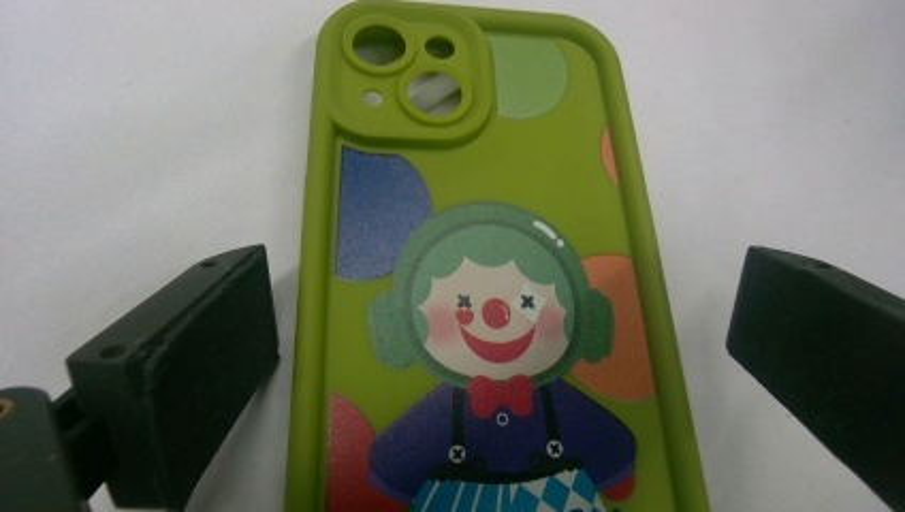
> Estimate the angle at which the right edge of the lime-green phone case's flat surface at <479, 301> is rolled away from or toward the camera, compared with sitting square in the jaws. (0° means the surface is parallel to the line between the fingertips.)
away from the camera by 7 deg
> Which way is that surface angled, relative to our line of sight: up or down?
up
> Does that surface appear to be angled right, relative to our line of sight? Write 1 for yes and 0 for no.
1
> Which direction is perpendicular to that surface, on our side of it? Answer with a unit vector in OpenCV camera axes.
(0.11, -0.34, -0.93)
